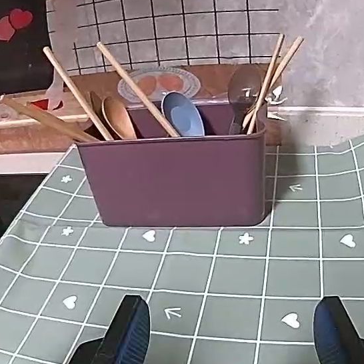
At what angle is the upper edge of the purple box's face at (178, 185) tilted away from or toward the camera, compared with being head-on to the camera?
toward by 34 deg
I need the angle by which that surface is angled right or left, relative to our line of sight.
left by 12 deg
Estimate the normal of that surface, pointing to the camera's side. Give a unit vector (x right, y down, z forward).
x=-0.17, y=0.55, z=-0.82
